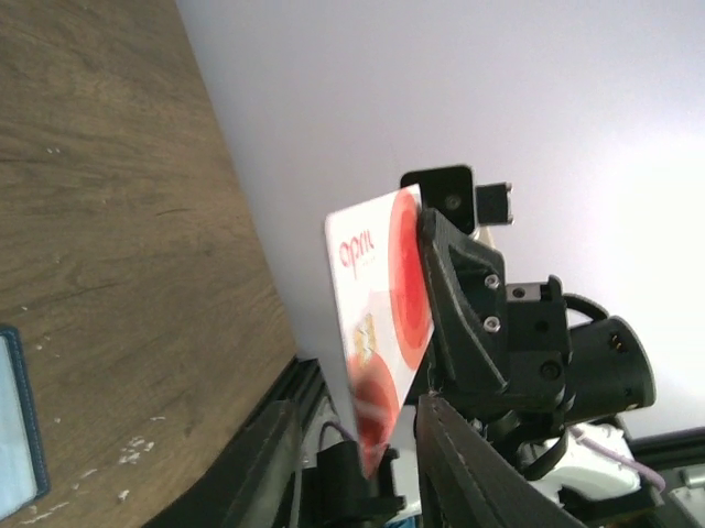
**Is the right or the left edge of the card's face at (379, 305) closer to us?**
the left edge

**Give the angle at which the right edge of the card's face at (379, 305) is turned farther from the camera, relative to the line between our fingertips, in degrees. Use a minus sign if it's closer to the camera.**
69

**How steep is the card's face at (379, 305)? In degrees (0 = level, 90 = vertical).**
14 deg

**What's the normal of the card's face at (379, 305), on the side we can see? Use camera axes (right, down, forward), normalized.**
[0.93, -0.09, -0.37]

